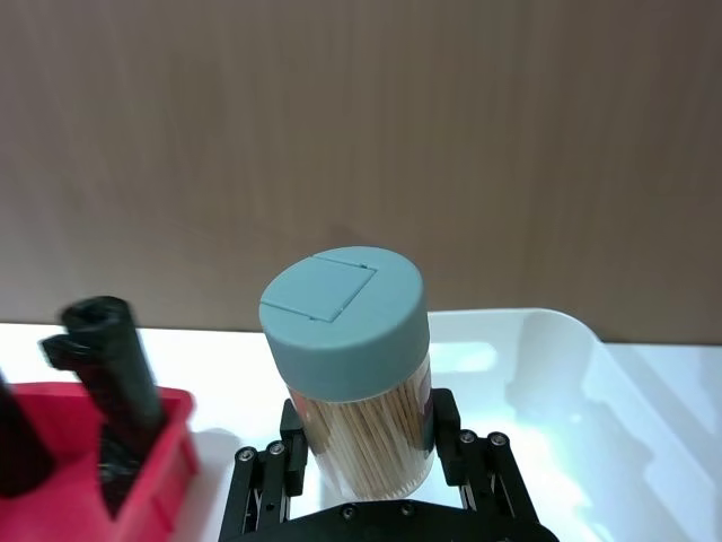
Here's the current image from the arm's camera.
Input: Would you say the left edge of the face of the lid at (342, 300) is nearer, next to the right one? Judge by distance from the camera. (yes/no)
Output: no
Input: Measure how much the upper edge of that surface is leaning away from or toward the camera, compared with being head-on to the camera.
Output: 52 degrees away
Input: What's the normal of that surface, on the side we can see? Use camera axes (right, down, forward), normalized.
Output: (-0.15, -0.82, -0.55)
